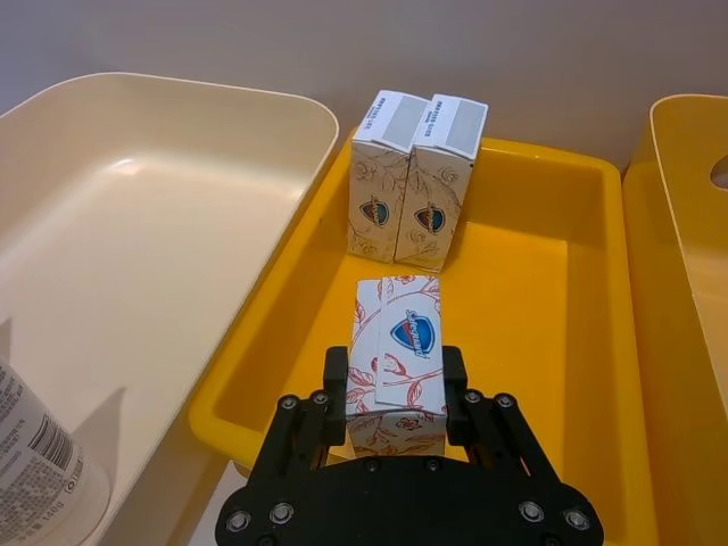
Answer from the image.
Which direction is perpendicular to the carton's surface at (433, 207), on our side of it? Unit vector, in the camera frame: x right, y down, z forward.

x=-0.31, y=0.72, z=-0.62

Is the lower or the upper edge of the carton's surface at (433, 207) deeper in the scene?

lower

